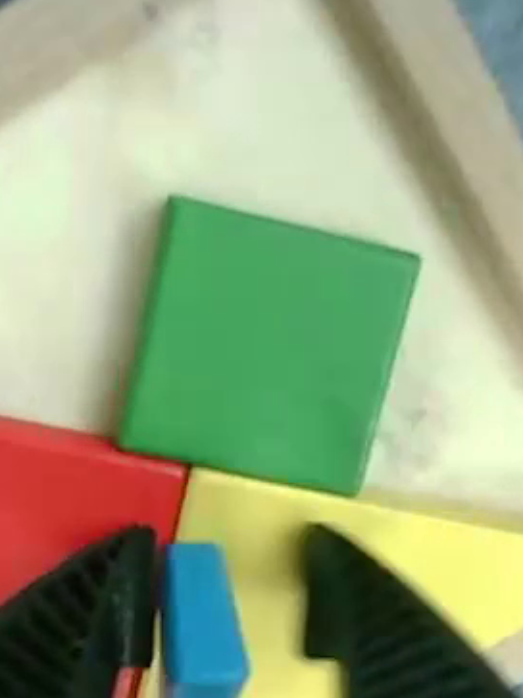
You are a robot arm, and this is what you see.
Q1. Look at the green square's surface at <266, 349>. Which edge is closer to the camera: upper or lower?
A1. Upper

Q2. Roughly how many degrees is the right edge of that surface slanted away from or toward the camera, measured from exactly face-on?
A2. Away by 8 degrees

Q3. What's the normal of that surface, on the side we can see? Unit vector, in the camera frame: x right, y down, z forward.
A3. (0.13, 0.16, -0.98)

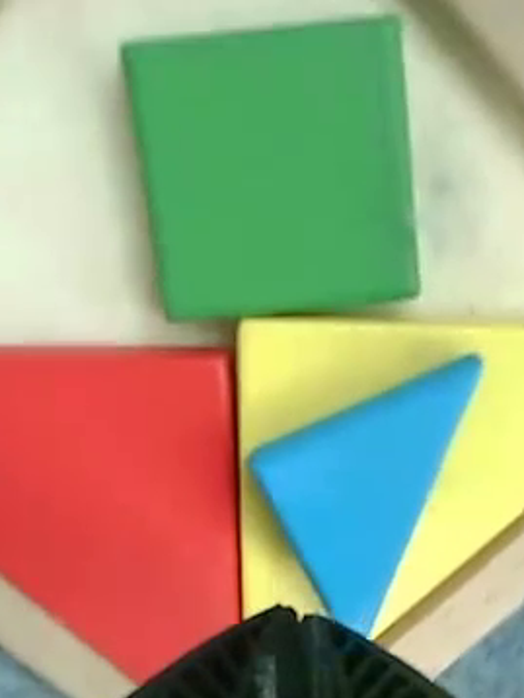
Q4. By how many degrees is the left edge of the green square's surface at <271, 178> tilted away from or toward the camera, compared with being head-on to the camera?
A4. Away by 5 degrees

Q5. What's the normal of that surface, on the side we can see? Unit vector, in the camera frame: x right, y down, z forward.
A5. (-0.11, 0.19, -0.98)

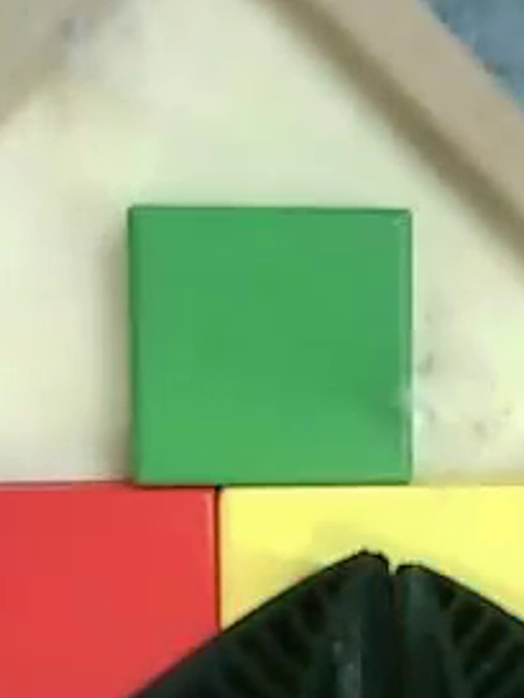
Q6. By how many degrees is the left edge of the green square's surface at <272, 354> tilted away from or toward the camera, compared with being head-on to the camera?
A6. Away by 4 degrees

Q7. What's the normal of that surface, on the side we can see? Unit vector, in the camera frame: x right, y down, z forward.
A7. (-0.08, 0.07, -0.99)

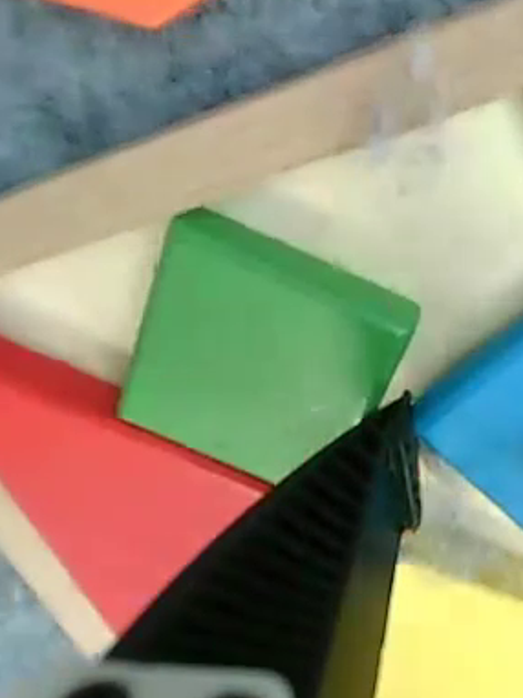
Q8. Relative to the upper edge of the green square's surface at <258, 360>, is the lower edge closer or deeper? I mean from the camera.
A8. Deeper

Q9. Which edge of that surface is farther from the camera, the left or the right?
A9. Left

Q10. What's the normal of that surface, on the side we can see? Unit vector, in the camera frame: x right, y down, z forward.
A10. (-0.33, 0.47, -0.82)

